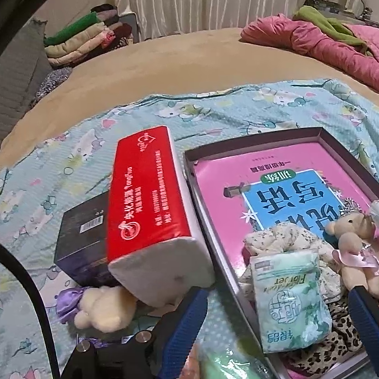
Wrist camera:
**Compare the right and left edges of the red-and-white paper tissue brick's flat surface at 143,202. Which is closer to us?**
The right edge

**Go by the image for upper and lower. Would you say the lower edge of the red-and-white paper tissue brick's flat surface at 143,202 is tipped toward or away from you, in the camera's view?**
Toward me

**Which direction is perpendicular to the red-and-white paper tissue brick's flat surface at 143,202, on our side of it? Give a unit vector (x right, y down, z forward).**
(-0.20, -0.71, -0.67)

